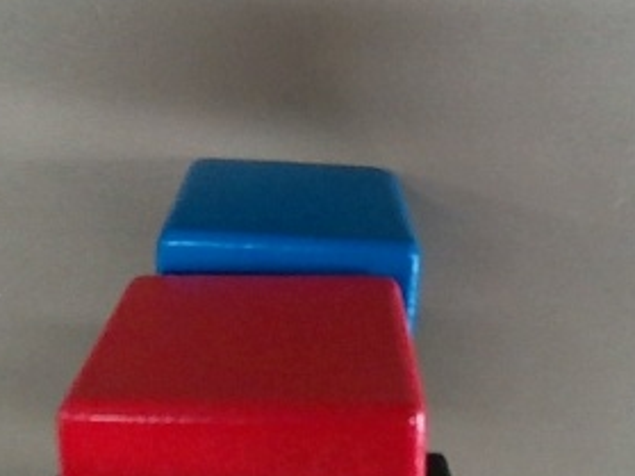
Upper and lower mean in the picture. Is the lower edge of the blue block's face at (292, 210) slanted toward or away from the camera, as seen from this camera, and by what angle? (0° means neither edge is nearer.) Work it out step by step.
Normal (right, down, forward): [0.06, -0.92, -0.39]
Result: 69 degrees toward the camera.
